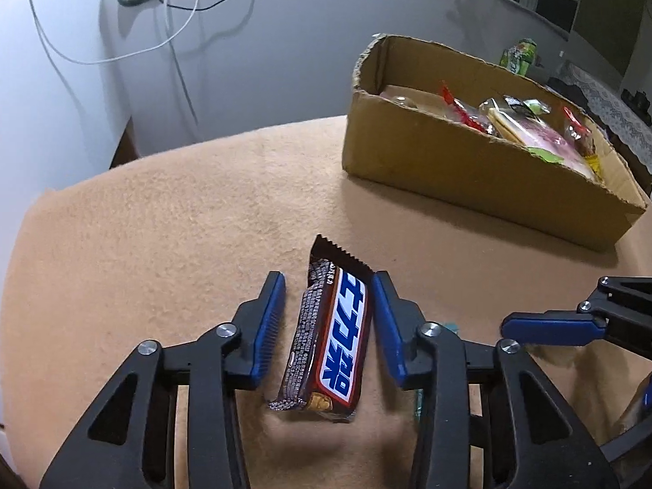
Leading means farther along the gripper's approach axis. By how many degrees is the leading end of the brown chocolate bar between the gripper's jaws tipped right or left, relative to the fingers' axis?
Right by 10 degrees
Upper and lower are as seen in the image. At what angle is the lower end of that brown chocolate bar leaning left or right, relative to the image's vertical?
Left by 8 degrees
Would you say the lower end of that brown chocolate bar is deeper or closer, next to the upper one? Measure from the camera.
Closer
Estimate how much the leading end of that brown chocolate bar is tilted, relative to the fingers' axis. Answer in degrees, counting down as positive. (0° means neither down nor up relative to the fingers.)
-32
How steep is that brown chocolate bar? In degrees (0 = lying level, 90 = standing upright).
2 degrees
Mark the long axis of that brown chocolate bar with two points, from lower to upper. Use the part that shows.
<317, 417> and <344, 238>
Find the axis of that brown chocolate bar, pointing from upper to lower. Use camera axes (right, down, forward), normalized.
(-0.14, 0.81, -0.56)
